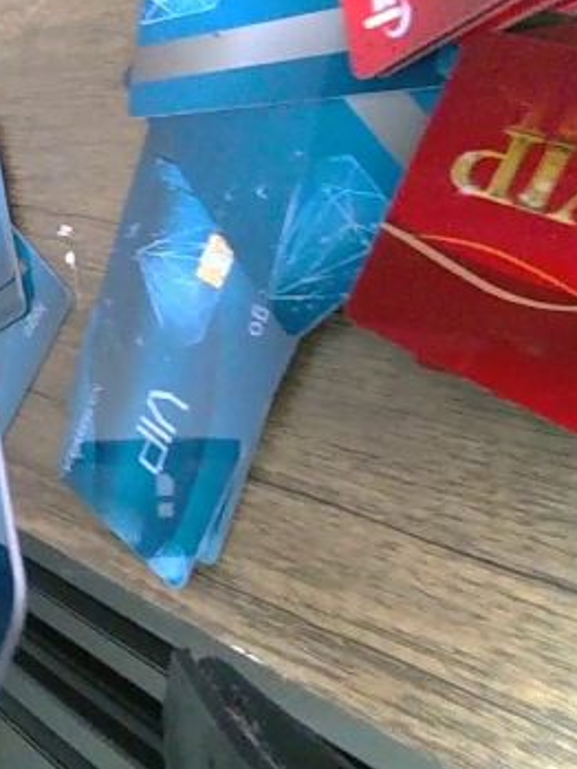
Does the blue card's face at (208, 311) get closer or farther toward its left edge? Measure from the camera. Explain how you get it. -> Normal (right, down, forward): [-0.58, 0.01, -0.81]
Result: farther
